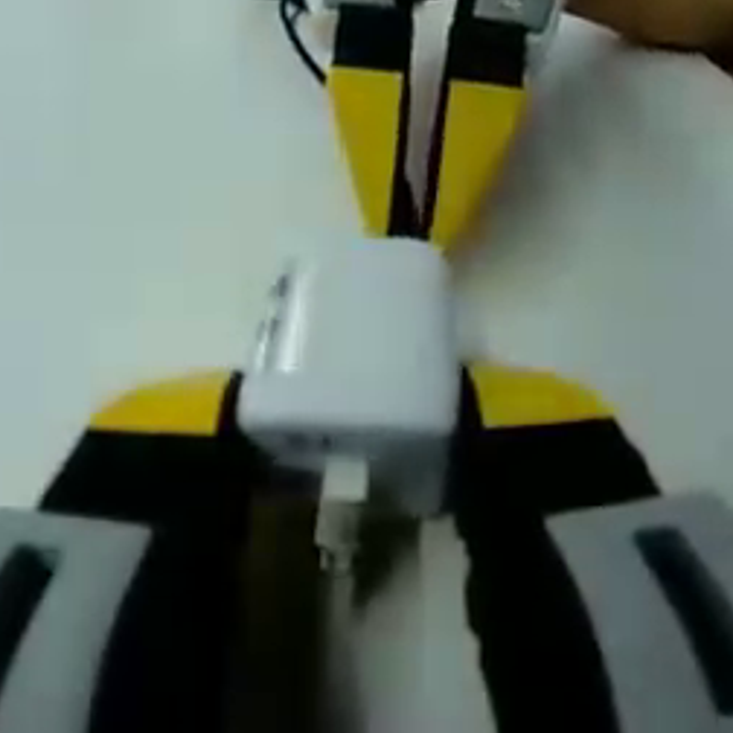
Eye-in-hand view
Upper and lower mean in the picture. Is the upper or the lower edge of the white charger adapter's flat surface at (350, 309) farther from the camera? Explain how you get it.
Normal (right, down, forward): [0.04, -0.69, -0.72]
Result: upper
